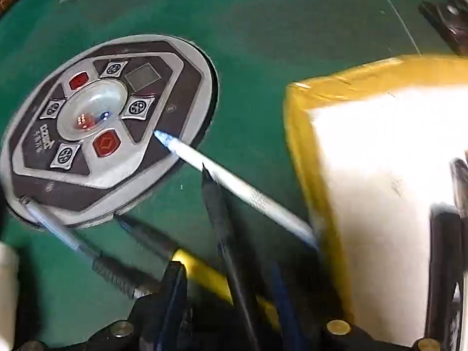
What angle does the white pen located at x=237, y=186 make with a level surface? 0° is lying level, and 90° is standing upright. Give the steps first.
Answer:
Ends: right x=320, y=242; left x=154, y=131
Axis, left to right (right, down, forward): (0.77, 0.51, -0.38)
Up: (-0.11, -0.51, -0.85)
Result: 1 degree
